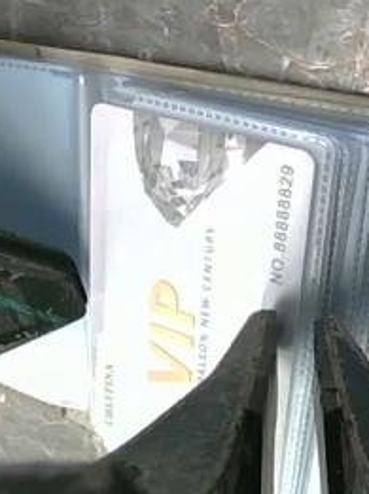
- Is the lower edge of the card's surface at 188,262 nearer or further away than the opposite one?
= Further away.
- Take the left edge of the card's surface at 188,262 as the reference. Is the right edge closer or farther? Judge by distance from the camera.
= Closer.
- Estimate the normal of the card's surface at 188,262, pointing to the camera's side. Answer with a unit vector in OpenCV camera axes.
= (-0.60, 0.26, -0.76)
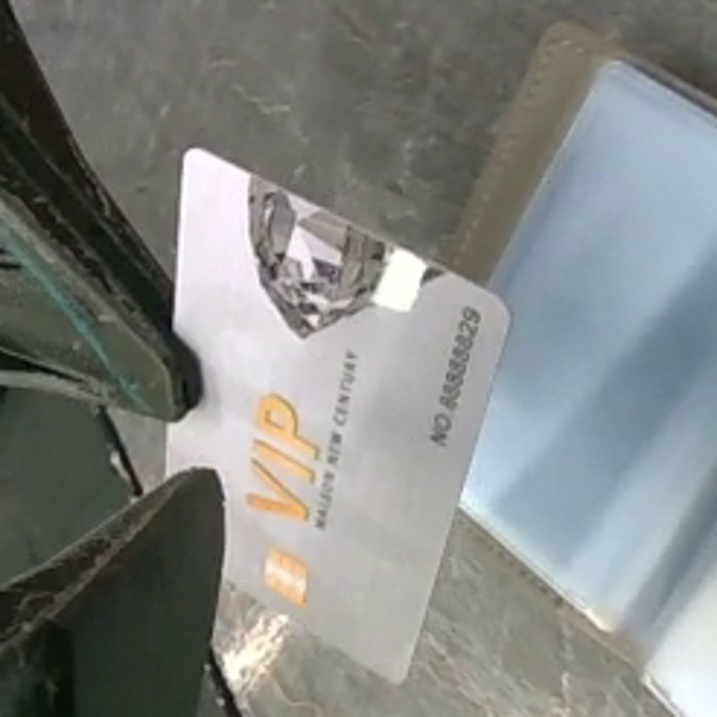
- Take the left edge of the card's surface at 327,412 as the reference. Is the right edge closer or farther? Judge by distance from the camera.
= Closer.
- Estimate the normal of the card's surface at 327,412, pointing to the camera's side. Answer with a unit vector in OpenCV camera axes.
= (-0.53, 0.46, -0.71)
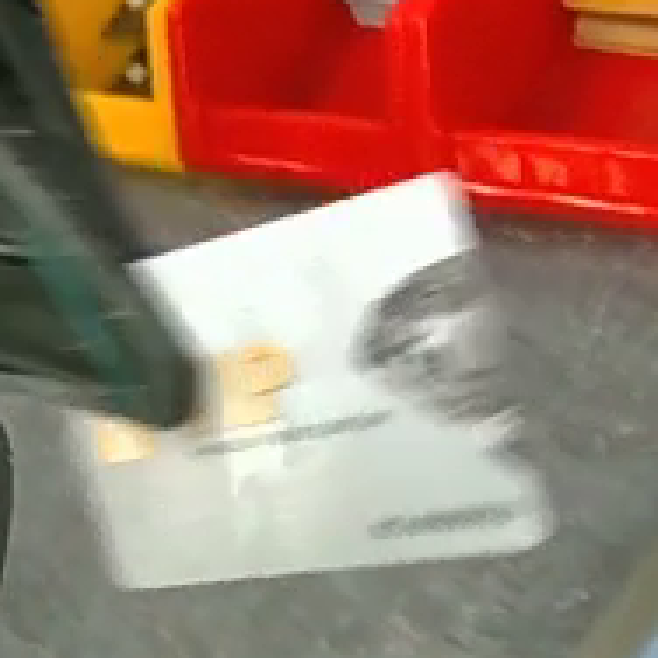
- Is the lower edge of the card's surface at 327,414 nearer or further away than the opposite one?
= Further away.
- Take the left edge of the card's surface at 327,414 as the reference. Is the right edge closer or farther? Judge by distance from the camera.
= Closer.
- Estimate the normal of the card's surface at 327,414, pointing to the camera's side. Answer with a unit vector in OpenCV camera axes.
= (-0.57, 0.15, -0.81)
